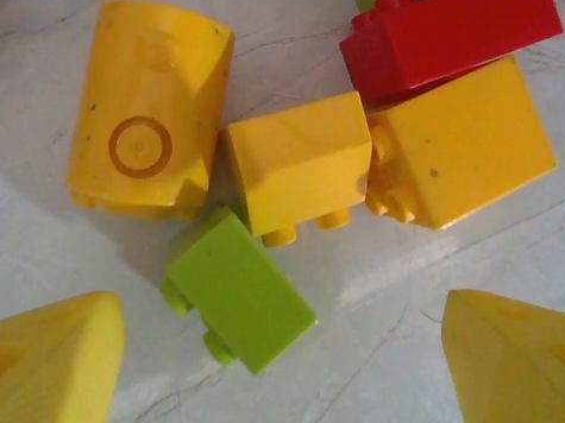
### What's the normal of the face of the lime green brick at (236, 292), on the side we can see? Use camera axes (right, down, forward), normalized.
x=0.20, y=0.12, z=-0.97

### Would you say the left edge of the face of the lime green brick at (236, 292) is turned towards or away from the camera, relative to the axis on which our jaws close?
Towards

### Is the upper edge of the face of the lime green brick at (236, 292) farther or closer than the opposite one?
Closer

